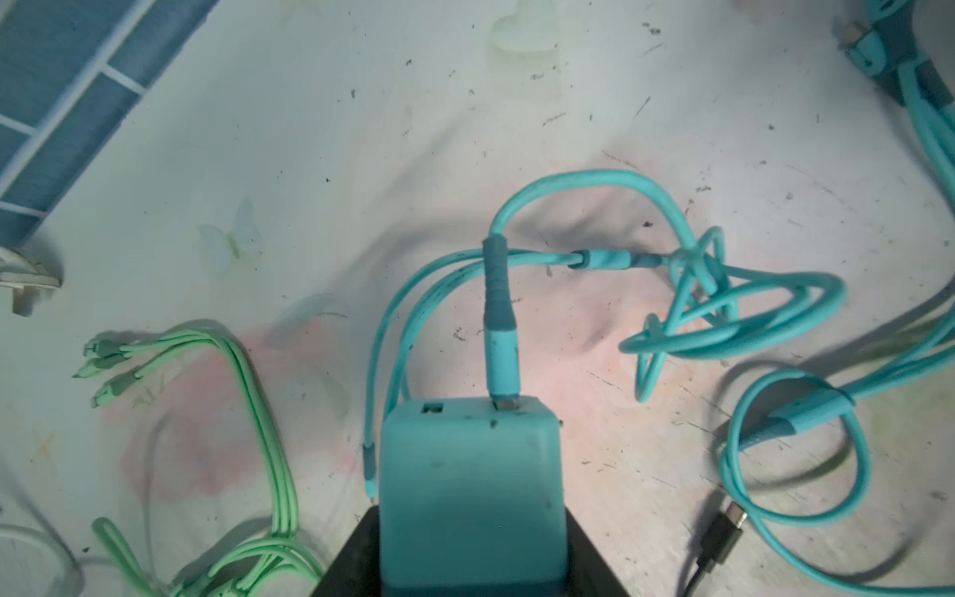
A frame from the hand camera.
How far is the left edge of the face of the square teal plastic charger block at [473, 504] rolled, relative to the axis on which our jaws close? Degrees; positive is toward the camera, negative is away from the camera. 0
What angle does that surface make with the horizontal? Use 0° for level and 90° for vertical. 12 deg
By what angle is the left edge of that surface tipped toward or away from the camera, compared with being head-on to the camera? 2 deg toward
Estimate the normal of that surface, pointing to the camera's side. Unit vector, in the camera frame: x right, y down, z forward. [0.04, -0.12, -0.99]
